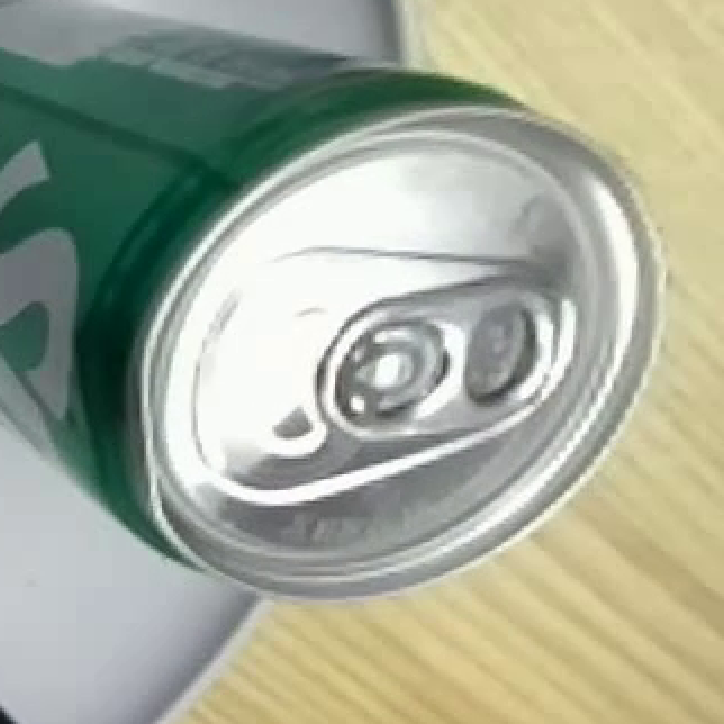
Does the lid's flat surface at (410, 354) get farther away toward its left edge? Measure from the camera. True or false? False
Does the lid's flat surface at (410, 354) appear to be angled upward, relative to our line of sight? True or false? False
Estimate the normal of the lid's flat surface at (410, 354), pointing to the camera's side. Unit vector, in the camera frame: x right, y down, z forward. x=0.40, y=0.29, z=-0.87
